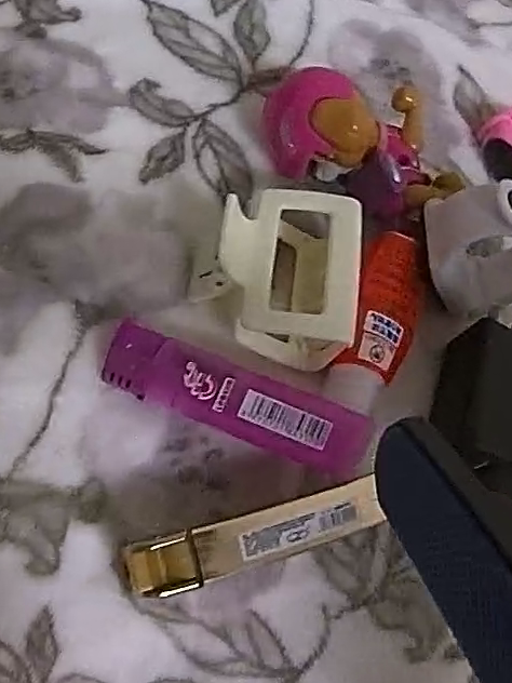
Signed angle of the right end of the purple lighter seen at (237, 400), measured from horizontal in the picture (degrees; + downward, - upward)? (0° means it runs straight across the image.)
22
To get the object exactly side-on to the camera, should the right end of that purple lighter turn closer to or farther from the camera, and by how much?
0°
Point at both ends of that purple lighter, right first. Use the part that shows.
(367, 450) and (108, 346)
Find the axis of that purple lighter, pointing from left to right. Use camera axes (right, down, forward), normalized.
x=0.93, y=0.37, z=-0.01
